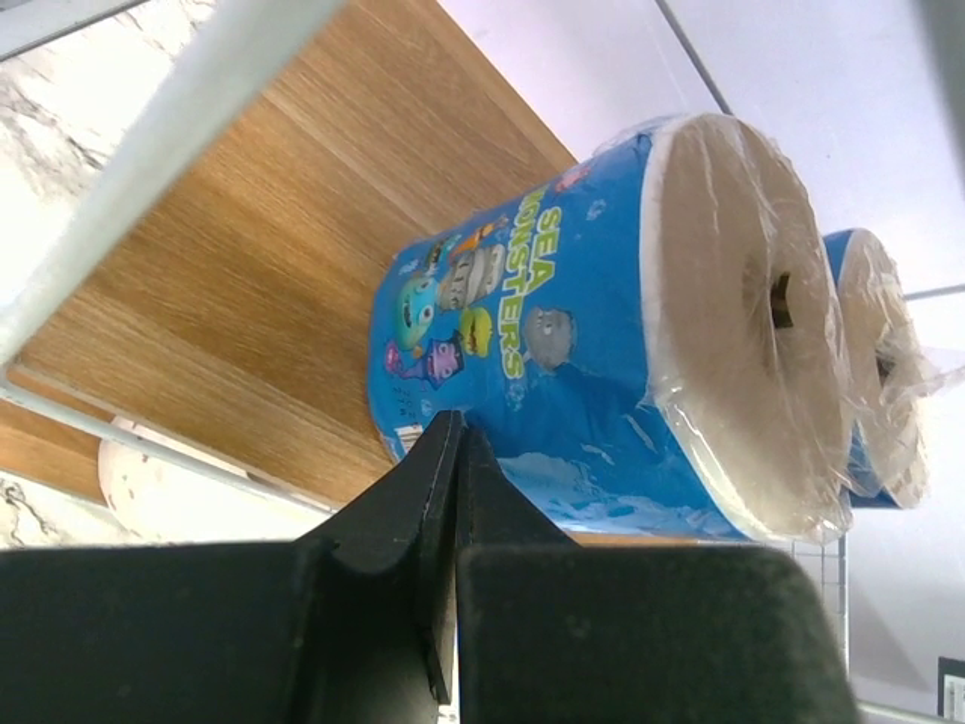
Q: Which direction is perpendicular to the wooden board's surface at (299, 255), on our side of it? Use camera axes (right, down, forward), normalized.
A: (0.69, -0.15, -0.71)
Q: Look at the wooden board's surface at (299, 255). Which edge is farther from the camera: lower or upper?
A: upper
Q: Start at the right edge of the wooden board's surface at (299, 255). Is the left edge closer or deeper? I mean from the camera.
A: closer
